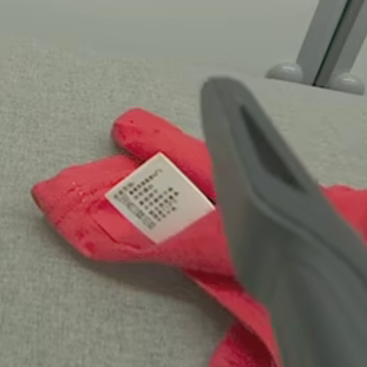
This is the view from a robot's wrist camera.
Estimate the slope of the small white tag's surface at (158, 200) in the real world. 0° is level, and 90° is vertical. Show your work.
Normal (right, down, forward): [0.01, 0.50, -0.87]
Up: [0.23, -0.76, -0.61]
Result: 81 deg
